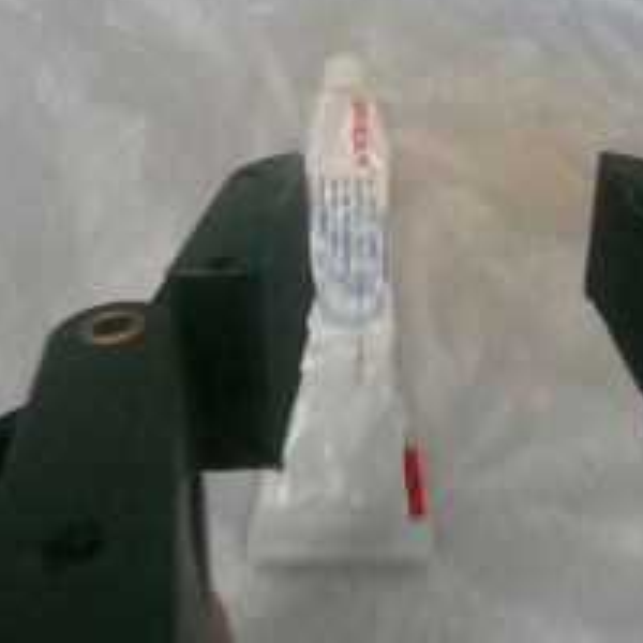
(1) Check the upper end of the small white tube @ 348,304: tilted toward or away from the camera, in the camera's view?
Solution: Away
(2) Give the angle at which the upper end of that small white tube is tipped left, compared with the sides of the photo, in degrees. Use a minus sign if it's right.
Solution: 1
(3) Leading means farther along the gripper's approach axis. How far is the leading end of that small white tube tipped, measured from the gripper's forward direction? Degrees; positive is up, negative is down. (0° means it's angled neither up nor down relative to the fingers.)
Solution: 42
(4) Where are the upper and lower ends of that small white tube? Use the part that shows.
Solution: 344,55 and 353,563
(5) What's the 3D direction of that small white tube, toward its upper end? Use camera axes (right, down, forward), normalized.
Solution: (0.00, -0.90, 0.43)
